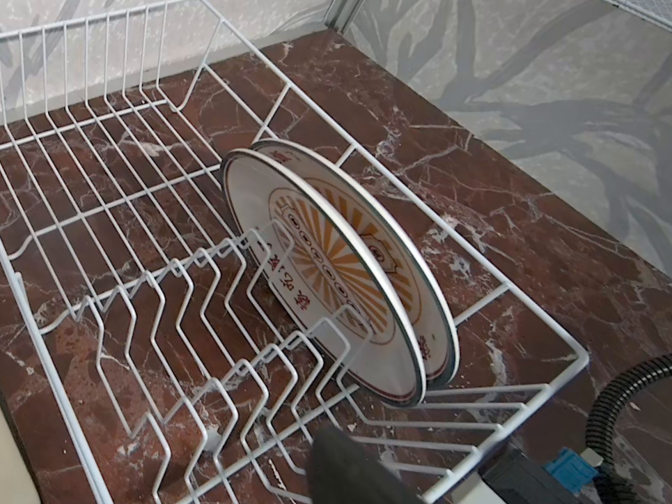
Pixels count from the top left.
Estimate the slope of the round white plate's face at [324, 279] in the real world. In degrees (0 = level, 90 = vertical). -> 67 degrees.
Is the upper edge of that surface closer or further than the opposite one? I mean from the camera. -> Closer.
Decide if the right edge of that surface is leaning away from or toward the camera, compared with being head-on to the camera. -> Toward.
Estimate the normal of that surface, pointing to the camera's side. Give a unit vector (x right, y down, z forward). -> x=-0.77, y=0.51, z=-0.38
